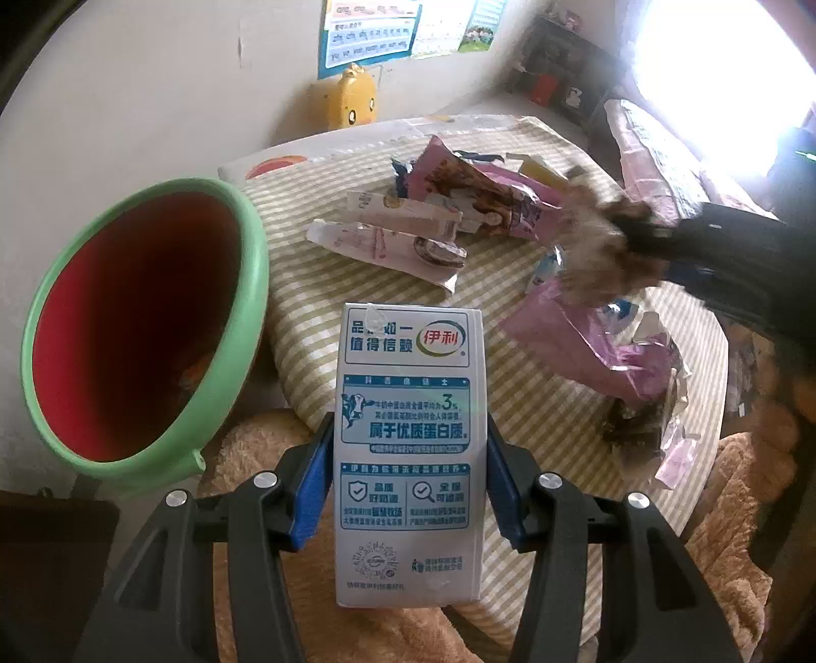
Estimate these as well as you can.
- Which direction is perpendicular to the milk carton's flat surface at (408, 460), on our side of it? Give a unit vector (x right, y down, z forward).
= x=0.08, y=-0.33, z=-0.94
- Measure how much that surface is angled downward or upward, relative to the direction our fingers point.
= 32 degrees upward
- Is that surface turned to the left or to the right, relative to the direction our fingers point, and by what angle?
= 5 degrees to the right
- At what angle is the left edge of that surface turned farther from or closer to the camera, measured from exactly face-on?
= 5 degrees closer to the camera
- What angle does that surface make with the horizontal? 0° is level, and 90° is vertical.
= 10 degrees
